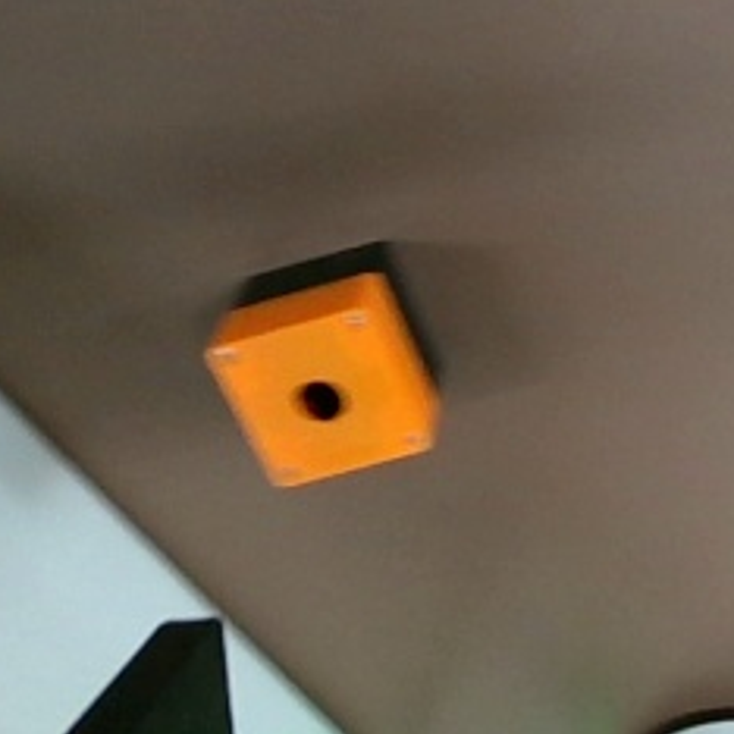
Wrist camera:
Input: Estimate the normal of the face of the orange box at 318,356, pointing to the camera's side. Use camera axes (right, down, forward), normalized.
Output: [-0.16, 0.54, -0.82]
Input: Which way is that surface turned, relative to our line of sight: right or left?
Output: left
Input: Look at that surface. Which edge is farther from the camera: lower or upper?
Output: lower
